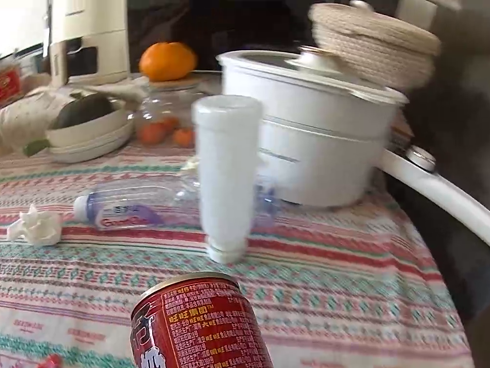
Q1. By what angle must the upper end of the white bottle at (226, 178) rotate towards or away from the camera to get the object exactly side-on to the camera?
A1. Turn it 37° away from the camera

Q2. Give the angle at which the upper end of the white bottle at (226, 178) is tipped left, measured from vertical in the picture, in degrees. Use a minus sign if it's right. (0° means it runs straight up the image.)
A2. 0

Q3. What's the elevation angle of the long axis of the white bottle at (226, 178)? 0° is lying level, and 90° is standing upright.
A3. 87°

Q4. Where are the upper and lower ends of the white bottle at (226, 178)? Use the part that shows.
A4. (227, 94) and (226, 263)

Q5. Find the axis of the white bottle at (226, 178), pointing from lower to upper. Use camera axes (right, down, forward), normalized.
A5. (0.05, -0.82, -0.56)

